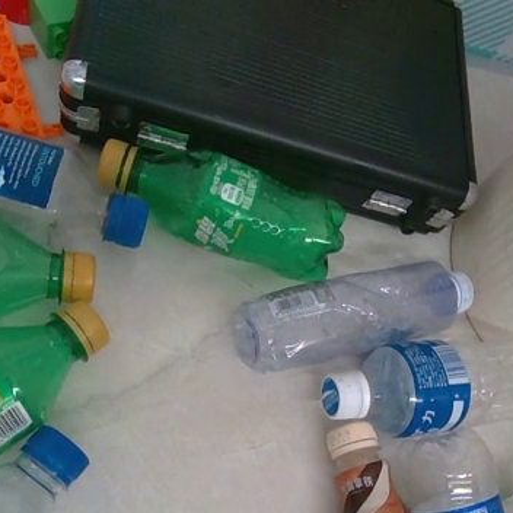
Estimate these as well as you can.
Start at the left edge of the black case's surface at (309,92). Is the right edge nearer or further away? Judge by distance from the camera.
further away
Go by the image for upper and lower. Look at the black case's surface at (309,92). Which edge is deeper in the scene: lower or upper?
upper
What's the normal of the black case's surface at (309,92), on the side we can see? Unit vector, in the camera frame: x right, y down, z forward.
(0.32, -0.43, -0.85)
